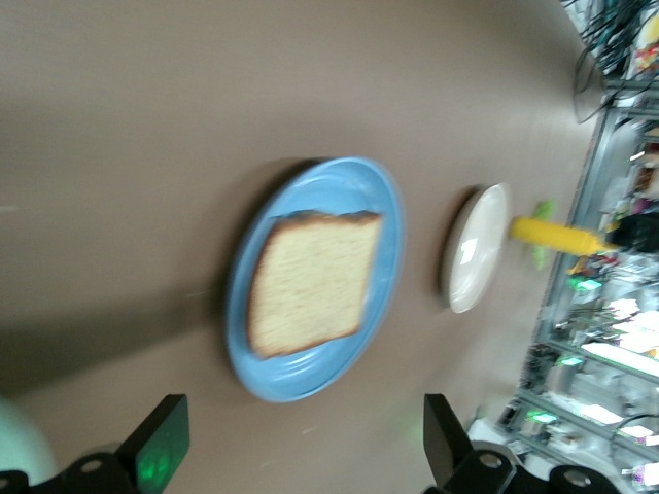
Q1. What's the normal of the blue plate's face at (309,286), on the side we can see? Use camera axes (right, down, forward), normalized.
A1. [0.76, 0.24, -0.60]

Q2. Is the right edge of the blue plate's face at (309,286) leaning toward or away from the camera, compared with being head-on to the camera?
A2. Away from the camera.

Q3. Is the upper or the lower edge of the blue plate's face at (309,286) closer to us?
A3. The upper edge.

